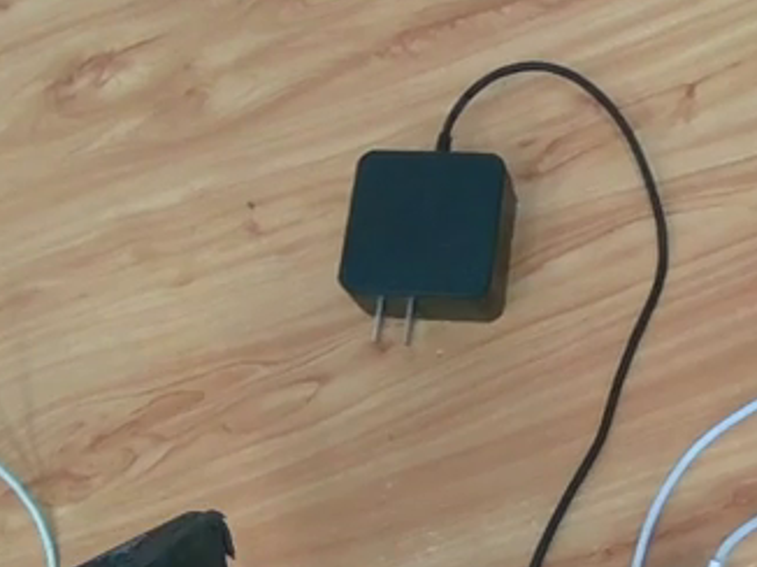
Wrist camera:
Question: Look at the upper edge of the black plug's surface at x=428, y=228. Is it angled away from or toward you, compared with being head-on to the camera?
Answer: away from me

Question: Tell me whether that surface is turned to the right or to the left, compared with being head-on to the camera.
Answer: to the left

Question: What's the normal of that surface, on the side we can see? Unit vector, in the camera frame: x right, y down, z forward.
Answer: (-0.30, -0.35, -0.89)

